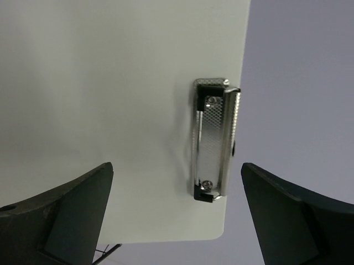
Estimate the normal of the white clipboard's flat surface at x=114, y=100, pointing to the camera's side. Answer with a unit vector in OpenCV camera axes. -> (0.06, 0.51, -0.86)
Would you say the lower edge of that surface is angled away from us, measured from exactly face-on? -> yes
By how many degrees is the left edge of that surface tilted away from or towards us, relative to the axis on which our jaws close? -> towards us by 3 degrees
